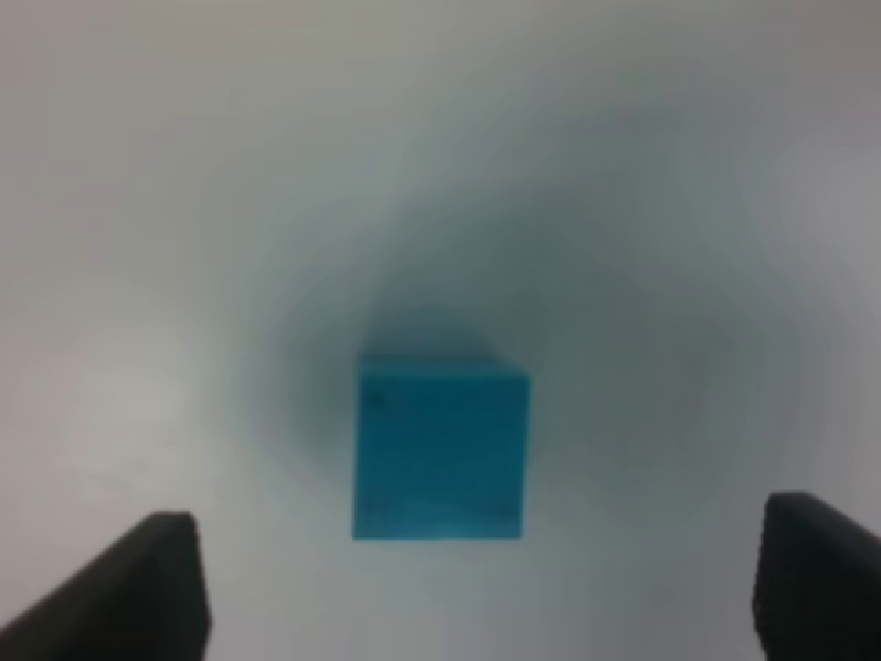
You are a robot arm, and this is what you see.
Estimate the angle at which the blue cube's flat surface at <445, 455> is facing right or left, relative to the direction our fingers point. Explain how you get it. Normal (right, down, forward): x=0.12, y=0.04, z=-0.99
Fingers: x=-0.01, y=-0.38, z=0.93
Result: 7° right.
